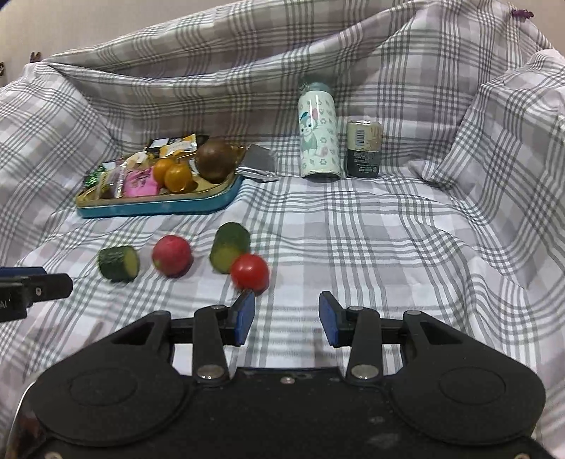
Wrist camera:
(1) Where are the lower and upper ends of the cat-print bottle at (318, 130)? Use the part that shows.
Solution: (319, 179) and (315, 82)
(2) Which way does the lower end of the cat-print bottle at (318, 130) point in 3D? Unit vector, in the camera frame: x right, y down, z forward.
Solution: [0.00, 0.99, -0.10]
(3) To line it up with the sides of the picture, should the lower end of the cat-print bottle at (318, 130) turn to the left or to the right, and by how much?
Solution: turn it left by 3 degrees
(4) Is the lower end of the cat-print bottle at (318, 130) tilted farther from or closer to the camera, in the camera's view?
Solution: closer
